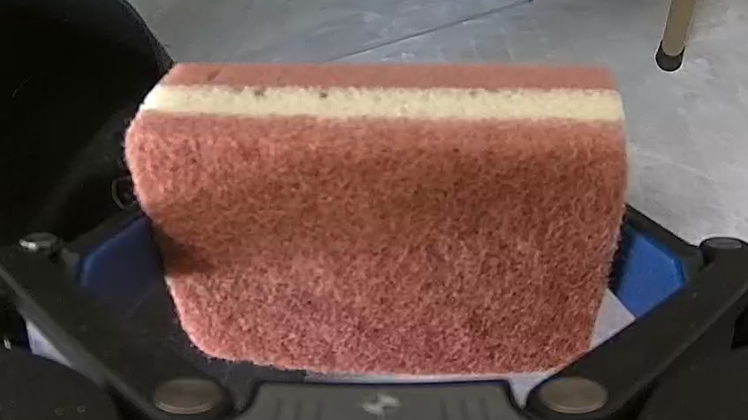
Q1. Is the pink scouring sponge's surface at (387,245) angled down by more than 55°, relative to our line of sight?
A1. No.

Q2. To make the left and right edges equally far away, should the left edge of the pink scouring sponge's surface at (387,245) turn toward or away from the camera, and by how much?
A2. Turn it 7° toward the camera.

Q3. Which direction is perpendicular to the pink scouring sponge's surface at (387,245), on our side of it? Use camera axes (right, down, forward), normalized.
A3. x=-0.12, y=0.54, z=-0.83

